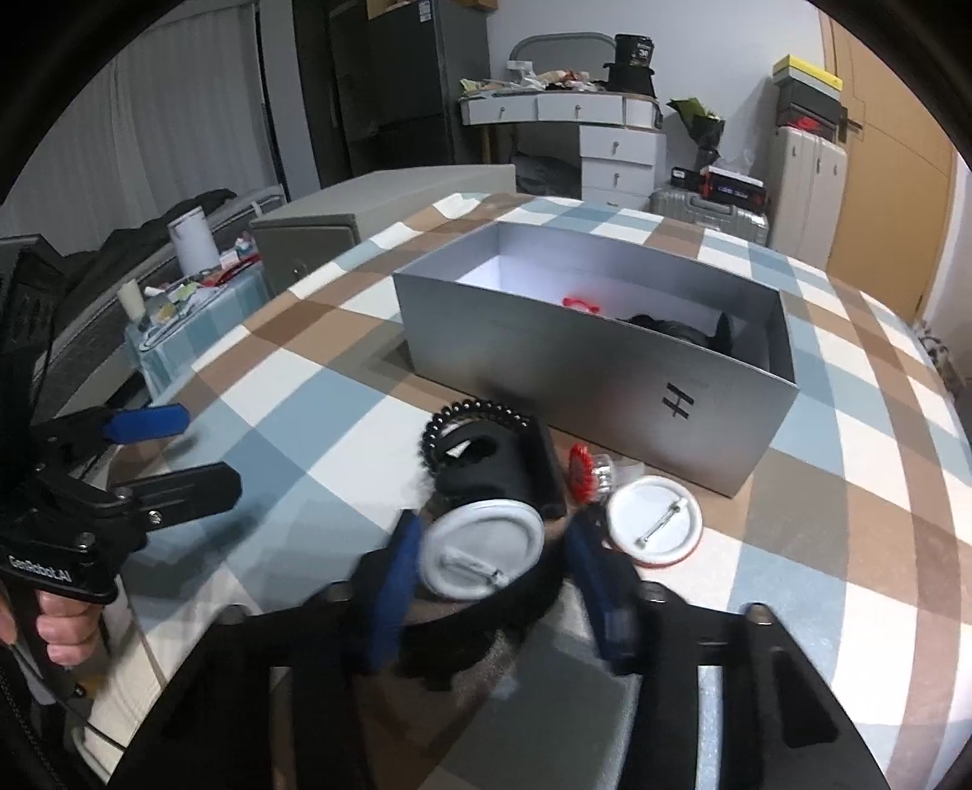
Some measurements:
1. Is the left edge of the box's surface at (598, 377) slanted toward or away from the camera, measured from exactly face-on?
away
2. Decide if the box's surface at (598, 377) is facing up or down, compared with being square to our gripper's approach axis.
down
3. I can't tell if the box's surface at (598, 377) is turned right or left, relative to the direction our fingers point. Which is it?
left
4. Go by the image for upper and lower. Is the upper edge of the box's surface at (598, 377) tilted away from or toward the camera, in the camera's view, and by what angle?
toward by 35 deg
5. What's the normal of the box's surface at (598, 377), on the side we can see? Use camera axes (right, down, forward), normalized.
(-0.55, 0.58, -0.60)
